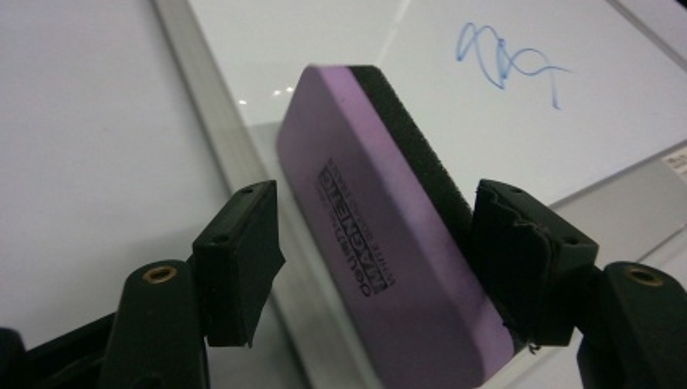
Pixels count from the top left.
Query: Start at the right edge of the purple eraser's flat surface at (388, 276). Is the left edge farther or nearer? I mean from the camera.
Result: Farther
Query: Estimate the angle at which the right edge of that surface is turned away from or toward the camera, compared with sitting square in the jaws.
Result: Toward by 51°
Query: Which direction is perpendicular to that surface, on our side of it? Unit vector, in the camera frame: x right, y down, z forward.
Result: (-0.77, 0.17, -0.61)
